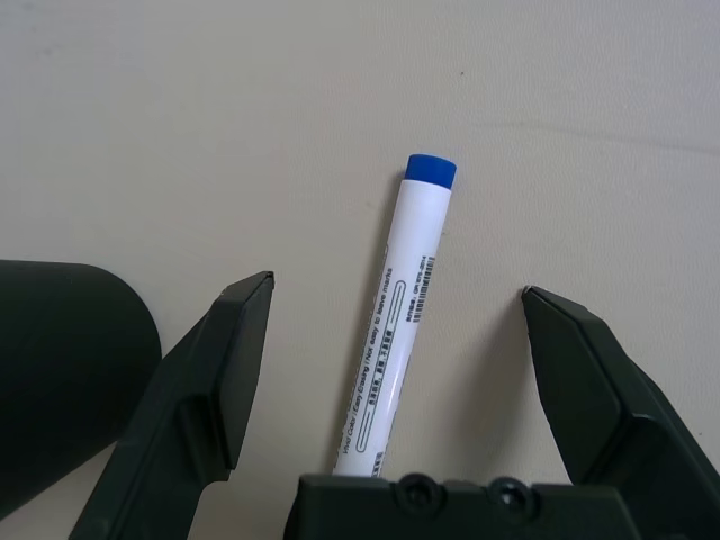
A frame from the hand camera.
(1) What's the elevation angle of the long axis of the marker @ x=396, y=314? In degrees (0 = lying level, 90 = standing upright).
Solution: 0 degrees
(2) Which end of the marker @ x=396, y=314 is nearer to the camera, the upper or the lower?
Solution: the upper end
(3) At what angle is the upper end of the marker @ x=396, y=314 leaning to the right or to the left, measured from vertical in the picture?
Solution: to the right by 14 degrees
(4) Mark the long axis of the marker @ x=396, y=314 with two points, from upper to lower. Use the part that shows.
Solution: x=434, y=156 and x=355, y=480
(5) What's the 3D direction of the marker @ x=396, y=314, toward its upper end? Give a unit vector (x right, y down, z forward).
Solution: (0.23, -0.97, -0.08)
